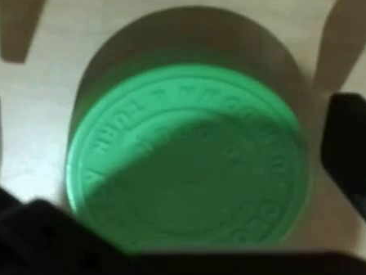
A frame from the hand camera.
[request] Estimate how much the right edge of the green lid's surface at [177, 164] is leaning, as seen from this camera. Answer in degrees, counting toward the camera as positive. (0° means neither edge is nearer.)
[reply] -4
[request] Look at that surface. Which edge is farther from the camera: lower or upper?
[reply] The lower edge
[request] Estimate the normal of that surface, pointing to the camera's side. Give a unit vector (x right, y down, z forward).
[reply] (0.07, 0.40, -0.91)
